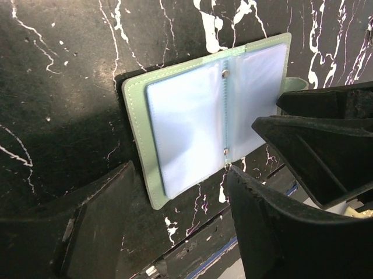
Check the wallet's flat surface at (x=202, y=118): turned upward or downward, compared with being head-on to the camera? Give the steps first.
Normal (right, down, forward): x=0.59, y=0.37, z=-0.72
Result: down
